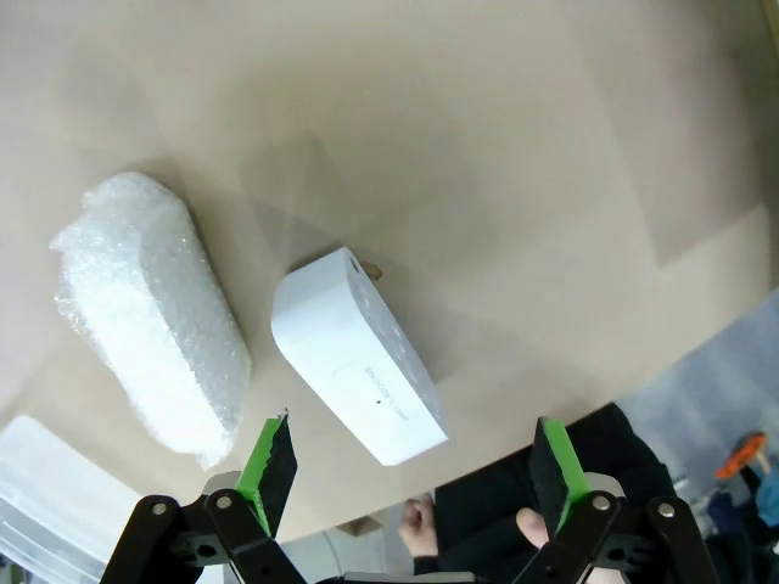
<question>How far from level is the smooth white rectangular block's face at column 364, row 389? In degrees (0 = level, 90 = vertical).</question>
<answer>1 deg</answer>
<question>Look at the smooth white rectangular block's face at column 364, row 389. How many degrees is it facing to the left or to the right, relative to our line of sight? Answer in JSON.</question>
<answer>{"direction": "right", "degrees": 5}</answer>
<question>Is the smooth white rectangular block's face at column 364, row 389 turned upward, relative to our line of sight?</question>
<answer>No</answer>
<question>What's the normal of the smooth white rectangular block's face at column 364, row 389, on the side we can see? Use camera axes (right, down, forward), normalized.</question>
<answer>[0.10, 0.50, -0.86]</answer>
